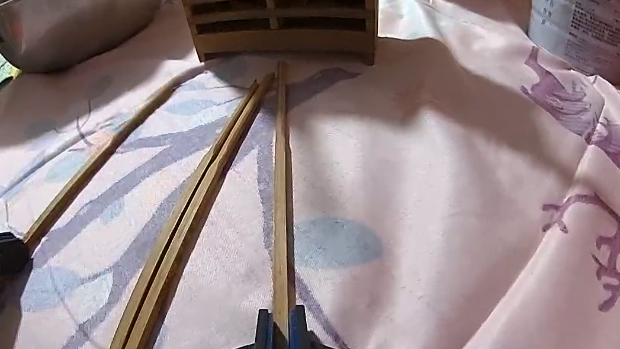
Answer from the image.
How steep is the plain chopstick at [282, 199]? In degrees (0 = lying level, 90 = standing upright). 0°
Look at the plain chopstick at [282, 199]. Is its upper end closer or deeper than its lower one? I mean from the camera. deeper
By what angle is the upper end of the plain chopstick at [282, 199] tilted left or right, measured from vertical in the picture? 0°
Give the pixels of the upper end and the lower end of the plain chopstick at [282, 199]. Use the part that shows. [281, 64] and [283, 335]
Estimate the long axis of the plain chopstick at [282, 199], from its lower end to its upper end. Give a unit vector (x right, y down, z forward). [-0.05, -0.70, 0.71]
